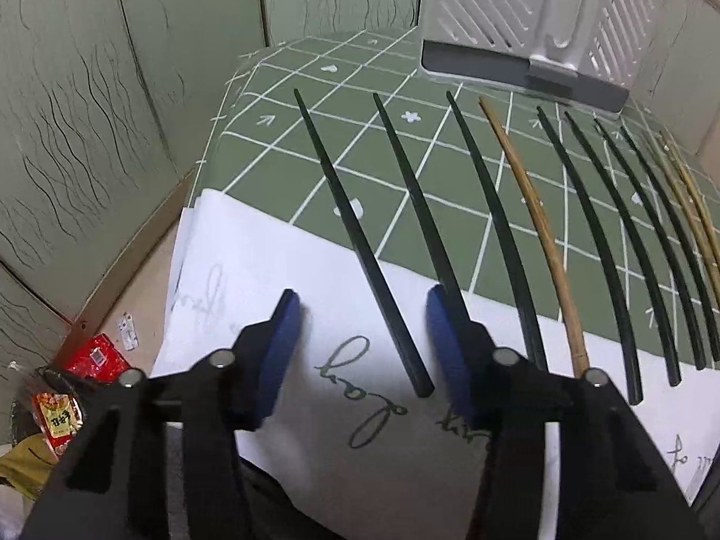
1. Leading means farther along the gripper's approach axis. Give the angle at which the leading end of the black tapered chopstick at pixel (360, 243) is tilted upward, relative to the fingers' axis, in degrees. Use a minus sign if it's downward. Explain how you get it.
Ends: upper (294, 89); lower (428, 396)
Axis, lower to upper (right, down, forward): [-0.33, -0.81, 0.48]
Fingers: [-0.01, -0.41, 0.91]
Result: 35
